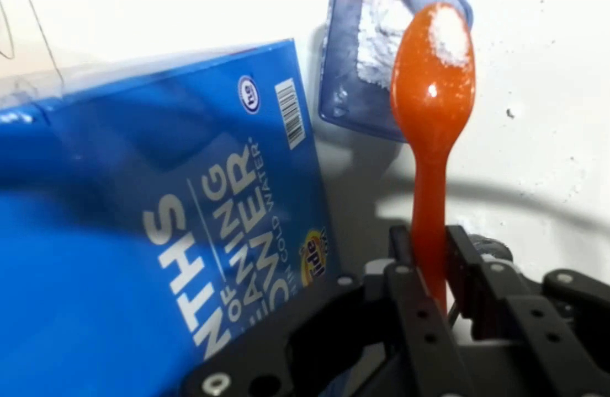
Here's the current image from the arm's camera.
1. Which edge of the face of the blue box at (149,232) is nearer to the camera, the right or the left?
The left edge
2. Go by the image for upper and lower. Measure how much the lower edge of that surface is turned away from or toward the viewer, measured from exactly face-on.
0°
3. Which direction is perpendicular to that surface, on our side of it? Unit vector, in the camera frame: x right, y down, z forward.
[0.89, -0.04, -0.45]
